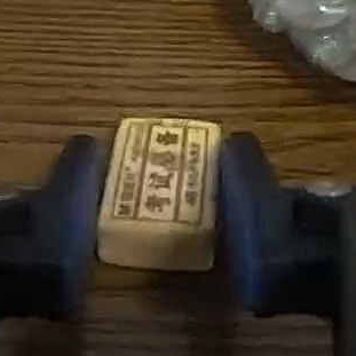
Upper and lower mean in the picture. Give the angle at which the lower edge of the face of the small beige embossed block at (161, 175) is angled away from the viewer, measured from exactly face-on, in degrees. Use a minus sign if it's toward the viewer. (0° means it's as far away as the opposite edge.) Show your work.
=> Normal (right, down, forward): x=0.01, y=-0.64, z=-0.77
Result: -40
